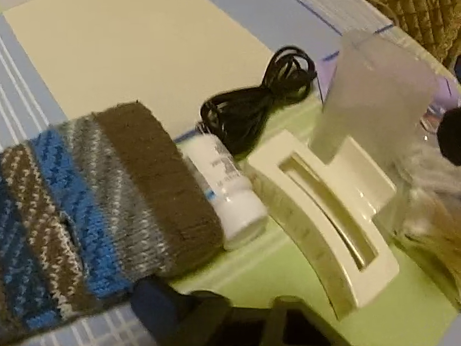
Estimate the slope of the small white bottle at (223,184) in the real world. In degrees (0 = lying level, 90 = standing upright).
3 degrees
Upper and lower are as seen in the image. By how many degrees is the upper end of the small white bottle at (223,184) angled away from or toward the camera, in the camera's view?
18 degrees away from the camera
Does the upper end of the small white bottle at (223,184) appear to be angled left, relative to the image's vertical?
yep
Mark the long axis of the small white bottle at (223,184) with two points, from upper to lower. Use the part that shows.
(190,134) and (255,235)
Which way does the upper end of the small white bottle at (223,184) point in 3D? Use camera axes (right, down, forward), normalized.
[-0.55, -0.78, 0.31]
